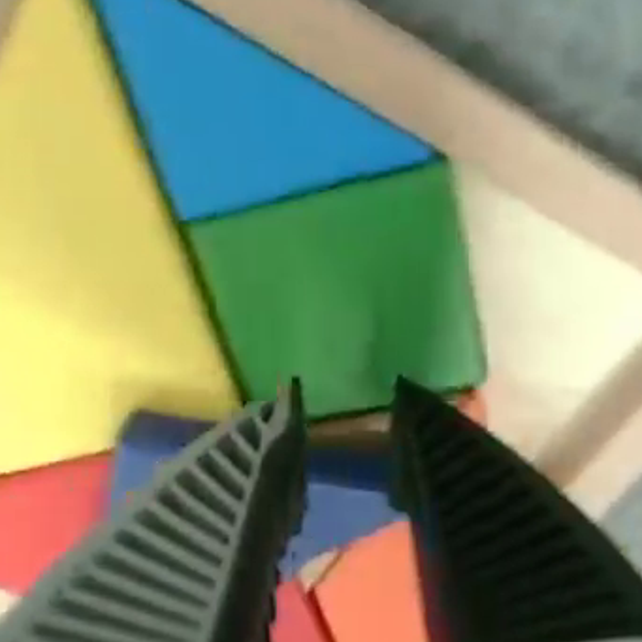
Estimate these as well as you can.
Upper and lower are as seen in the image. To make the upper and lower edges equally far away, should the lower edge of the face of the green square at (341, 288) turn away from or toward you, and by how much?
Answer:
Turn it 29° toward me
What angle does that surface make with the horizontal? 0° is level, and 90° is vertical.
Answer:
2°
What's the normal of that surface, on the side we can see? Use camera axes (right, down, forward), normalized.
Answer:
(-0.09, 0.52, -0.85)
